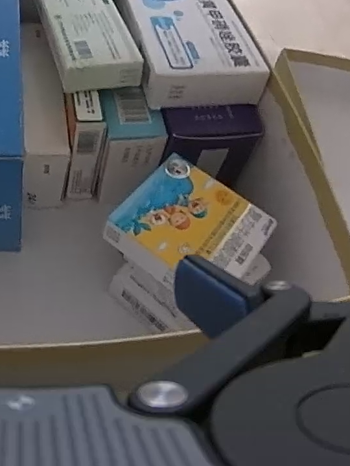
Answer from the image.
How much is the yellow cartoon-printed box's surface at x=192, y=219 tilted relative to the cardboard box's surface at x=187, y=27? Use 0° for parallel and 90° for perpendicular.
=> 3 deg
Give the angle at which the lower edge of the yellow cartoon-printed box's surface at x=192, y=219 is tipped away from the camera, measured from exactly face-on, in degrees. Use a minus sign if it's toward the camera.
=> -35
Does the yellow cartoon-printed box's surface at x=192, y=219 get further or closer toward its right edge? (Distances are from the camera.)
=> further
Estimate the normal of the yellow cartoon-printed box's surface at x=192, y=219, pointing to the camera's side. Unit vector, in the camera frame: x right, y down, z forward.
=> [0.24, -0.52, -0.82]
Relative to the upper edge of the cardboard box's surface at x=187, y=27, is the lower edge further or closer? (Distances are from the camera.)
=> closer
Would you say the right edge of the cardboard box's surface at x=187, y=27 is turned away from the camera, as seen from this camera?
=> yes
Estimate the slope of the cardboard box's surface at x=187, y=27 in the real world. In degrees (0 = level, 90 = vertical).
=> 1 deg
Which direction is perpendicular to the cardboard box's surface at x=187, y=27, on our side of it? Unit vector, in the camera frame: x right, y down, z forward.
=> [0.24, -0.48, -0.84]
